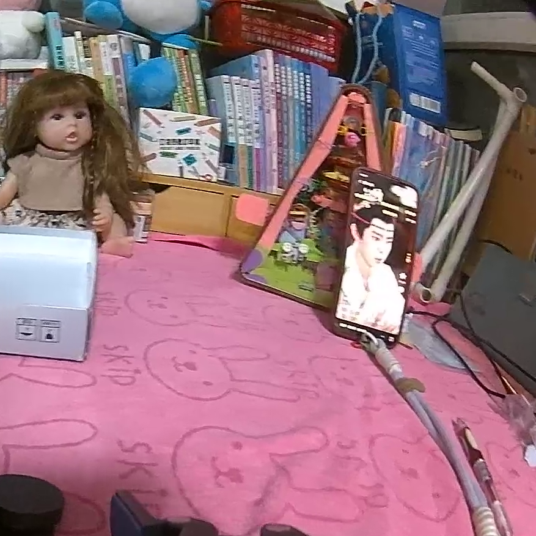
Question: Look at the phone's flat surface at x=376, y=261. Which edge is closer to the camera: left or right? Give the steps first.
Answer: Normal (right, down, forward): [0.11, -0.02, -0.99]
Result: The left edge.

